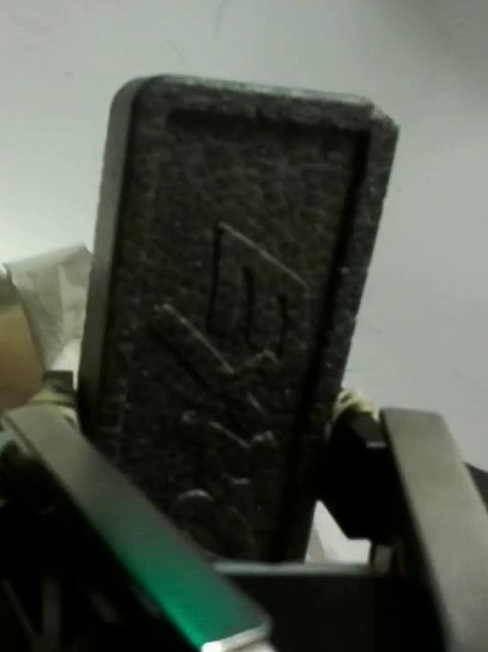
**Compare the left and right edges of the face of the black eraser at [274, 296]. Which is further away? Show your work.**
Normal (right, down, forward): (0.31, 0.23, -0.92)
Result: The right edge

